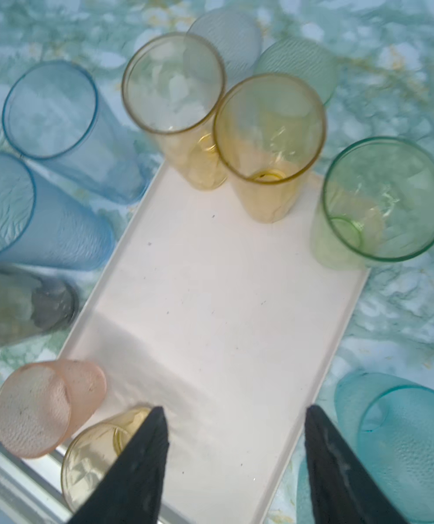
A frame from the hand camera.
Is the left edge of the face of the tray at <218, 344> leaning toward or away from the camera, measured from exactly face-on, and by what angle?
Away by 6 deg

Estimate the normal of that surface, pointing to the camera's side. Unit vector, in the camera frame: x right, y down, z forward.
(-0.11, -0.18, -0.98)

